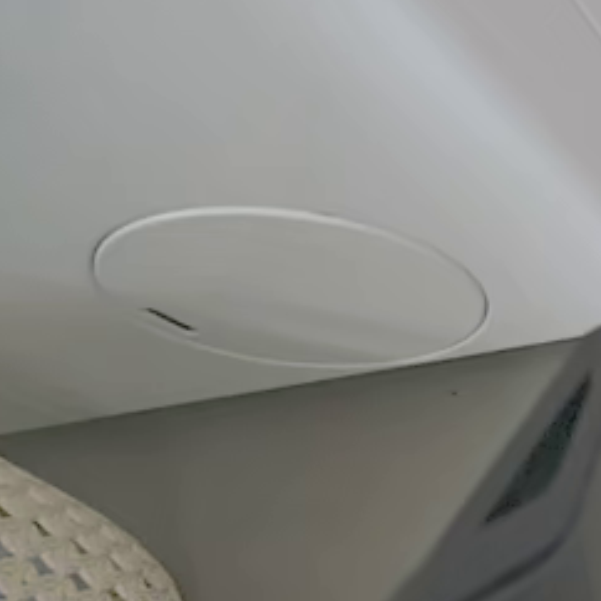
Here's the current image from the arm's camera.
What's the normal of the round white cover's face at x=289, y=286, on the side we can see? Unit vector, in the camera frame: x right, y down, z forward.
(-0.16, 0.89, -0.42)

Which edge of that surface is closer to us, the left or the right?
right

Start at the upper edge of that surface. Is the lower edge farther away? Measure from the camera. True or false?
true

